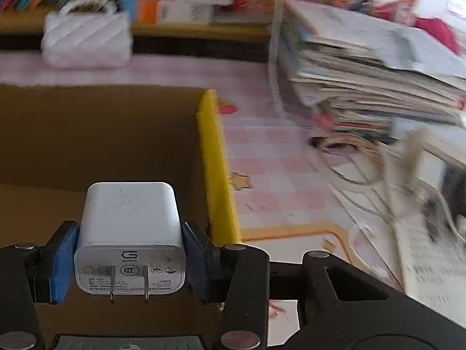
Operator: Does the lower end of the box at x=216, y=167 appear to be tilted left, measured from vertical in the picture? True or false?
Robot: false
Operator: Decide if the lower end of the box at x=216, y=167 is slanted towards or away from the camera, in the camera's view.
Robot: towards
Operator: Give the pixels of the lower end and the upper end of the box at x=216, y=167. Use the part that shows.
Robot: x=227, y=244 and x=202, y=90
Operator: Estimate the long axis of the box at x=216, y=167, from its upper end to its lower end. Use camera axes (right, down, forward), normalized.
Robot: (0.14, 0.67, -0.73)
